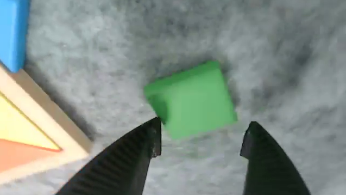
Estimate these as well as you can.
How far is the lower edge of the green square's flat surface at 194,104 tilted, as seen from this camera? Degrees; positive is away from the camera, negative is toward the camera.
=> 37
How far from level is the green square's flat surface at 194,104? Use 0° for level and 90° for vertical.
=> 6°
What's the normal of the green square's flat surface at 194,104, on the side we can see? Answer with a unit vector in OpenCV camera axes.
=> [-0.05, 0.58, -0.81]
